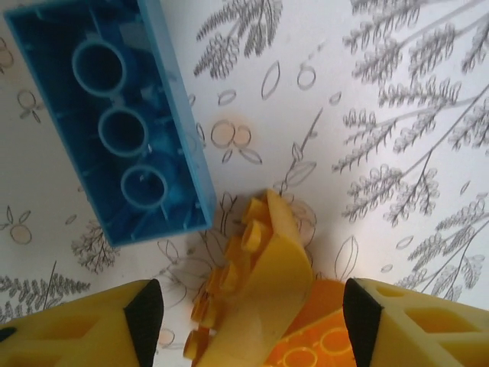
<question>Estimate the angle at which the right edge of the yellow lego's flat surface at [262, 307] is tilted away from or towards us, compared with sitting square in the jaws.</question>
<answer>0 degrees</answer>
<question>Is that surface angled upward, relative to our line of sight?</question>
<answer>No</answer>
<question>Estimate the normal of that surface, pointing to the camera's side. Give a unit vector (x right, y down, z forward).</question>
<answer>x=-0.02, y=0.35, z=-0.94</answer>
